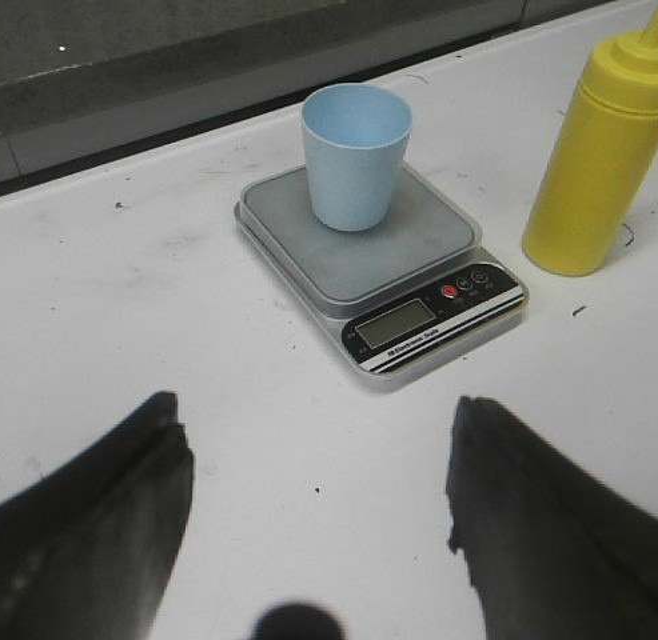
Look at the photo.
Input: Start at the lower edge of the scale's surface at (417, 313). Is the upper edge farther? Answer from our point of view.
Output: yes
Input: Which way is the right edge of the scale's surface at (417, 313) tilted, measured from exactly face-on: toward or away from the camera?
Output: away
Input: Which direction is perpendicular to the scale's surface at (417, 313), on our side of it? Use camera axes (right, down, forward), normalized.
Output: (0.12, -0.57, -0.81)
